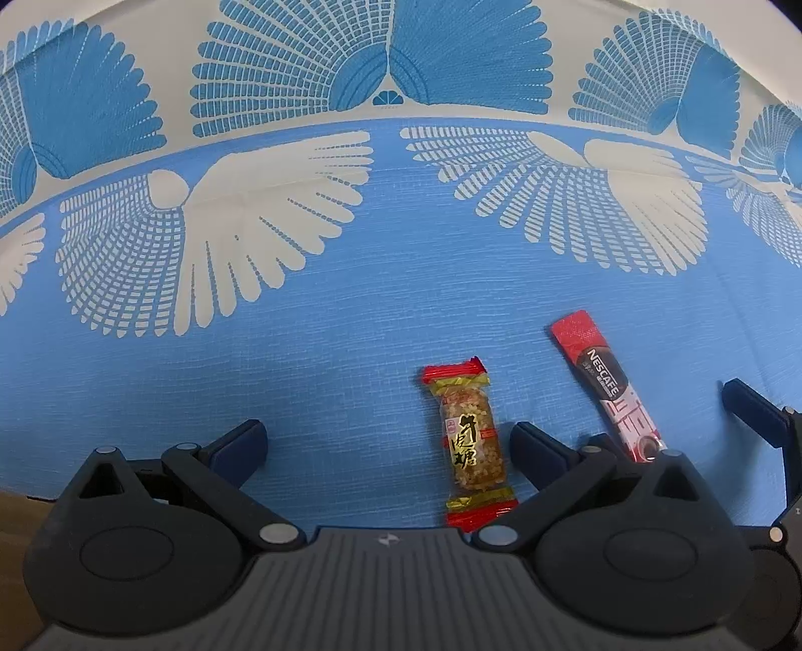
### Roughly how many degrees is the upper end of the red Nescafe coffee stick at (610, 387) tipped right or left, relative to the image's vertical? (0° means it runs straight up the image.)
left by 32 degrees

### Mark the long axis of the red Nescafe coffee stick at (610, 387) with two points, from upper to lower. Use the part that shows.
(563, 316) and (652, 460)

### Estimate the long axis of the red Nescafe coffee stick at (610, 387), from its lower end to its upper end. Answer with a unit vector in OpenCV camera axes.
[-0.41, -0.78, 0.47]

